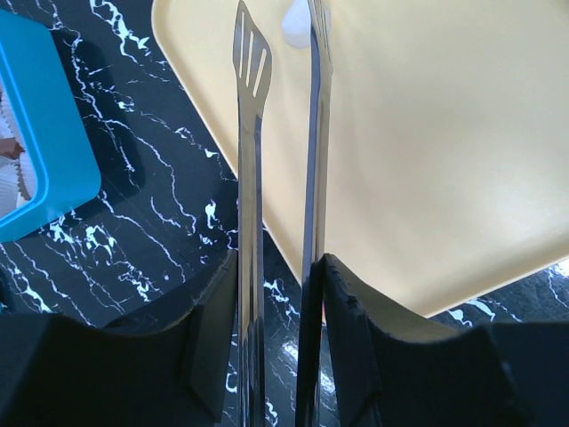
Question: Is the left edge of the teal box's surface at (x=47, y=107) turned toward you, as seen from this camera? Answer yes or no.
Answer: yes

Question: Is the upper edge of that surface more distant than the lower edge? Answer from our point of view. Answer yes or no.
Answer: yes

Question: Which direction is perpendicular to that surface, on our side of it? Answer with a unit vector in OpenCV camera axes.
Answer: [0.87, -0.31, -0.39]

